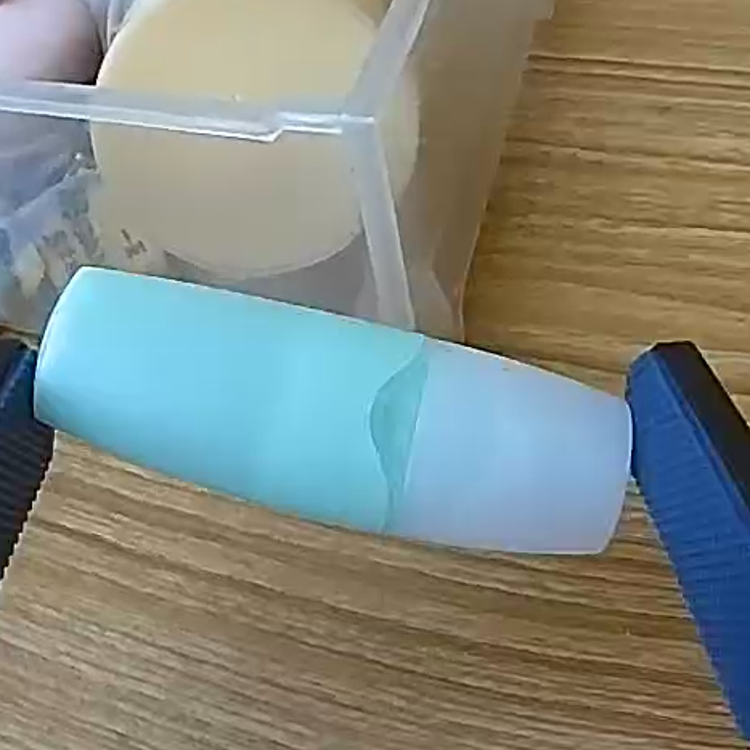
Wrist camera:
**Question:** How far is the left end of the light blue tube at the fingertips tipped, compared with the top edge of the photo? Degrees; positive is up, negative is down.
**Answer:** 14

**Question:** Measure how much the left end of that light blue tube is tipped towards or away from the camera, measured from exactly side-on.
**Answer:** Towards by 3°

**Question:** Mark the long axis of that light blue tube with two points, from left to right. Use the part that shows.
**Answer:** (41, 338) and (630, 490)

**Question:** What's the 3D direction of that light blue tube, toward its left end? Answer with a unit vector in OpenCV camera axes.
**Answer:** (-0.96, -0.25, -0.08)

